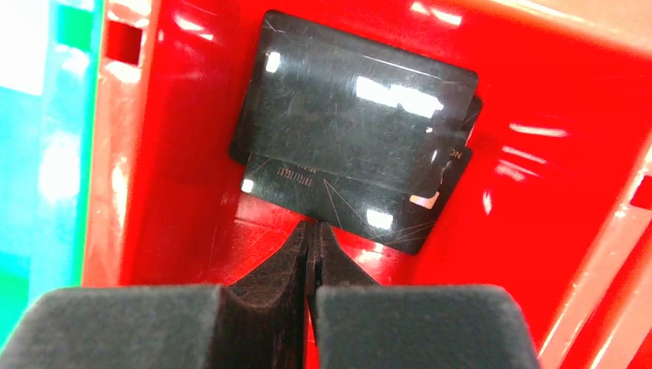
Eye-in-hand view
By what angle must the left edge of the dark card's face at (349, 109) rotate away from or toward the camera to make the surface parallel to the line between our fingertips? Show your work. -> Normal (right, down, forward): x=-0.04, y=0.28, z=-0.96
Line between the fingertips: x=1.00, y=-0.01, z=0.00
Result: Turn it 3° toward the camera.
